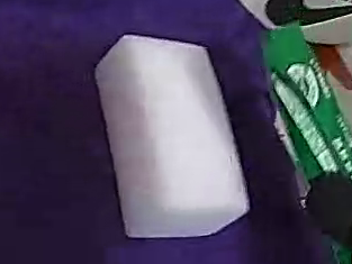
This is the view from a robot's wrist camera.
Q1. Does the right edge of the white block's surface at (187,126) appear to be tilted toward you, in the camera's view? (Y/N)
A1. N

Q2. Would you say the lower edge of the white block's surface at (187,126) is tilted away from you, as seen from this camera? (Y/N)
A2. N

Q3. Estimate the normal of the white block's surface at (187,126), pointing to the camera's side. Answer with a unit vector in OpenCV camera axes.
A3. [0.59, -0.44, -0.67]

